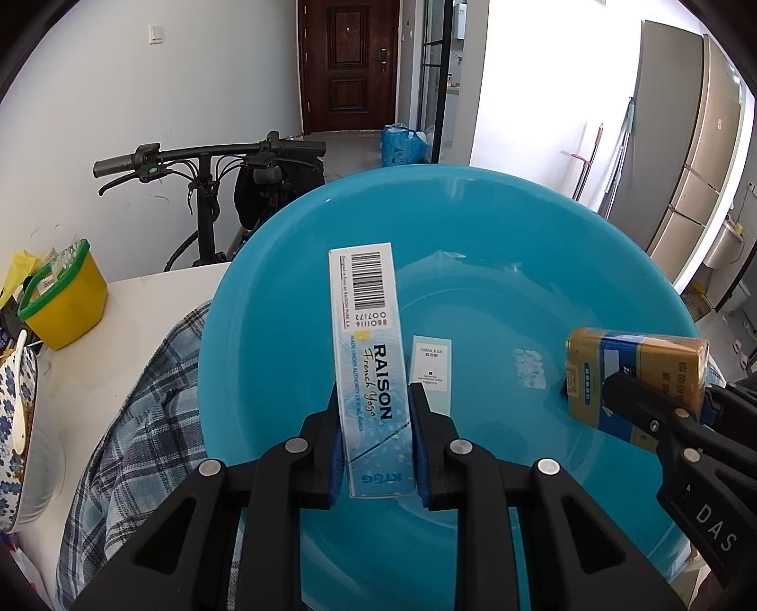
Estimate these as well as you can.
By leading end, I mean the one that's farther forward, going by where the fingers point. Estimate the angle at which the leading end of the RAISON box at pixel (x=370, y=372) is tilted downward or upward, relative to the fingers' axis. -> 64° up
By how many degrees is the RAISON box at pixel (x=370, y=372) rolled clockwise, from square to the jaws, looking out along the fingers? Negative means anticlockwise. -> -7
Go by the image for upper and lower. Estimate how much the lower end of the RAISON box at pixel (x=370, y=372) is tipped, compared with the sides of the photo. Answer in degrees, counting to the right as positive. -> 6
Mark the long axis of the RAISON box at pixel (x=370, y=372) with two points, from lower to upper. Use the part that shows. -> (x=385, y=498) and (x=357, y=245)
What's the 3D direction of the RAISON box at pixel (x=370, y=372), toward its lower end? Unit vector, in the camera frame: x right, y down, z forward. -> [0.11, 0.97, -0.22]
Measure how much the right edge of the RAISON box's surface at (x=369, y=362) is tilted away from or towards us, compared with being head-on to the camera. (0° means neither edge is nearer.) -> 2° towards
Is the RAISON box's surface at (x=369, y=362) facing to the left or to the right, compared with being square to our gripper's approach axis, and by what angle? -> 1° left
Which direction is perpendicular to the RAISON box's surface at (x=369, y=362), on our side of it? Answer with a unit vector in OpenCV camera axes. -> [0.00, -0.23, -0.97]
